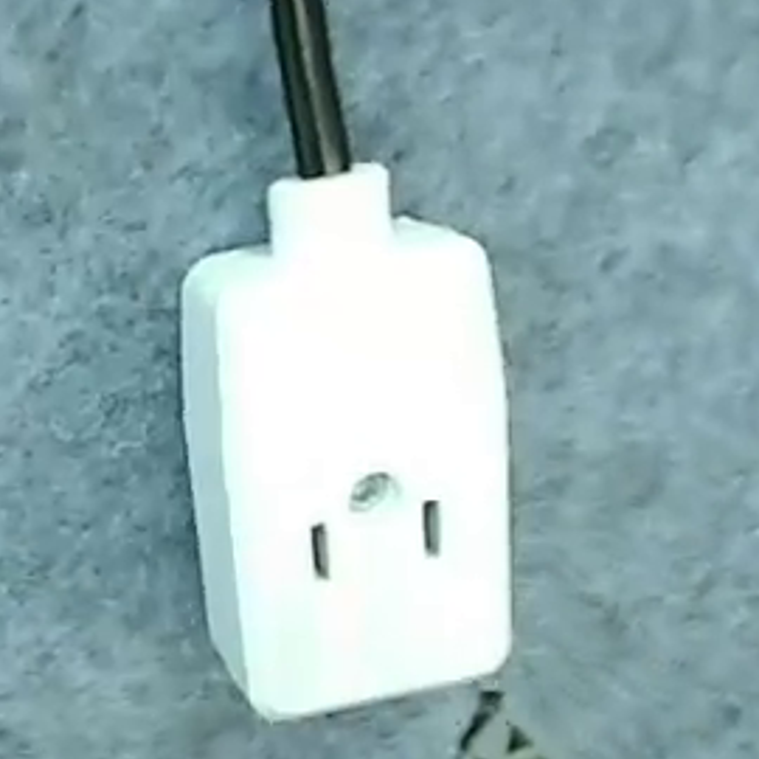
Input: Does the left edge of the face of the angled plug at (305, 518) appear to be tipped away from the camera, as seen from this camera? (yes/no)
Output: no
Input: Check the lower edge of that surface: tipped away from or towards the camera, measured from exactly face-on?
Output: away from the camera
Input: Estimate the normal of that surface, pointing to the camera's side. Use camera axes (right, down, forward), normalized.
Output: x=0.32, y=0.32, z=-0.89
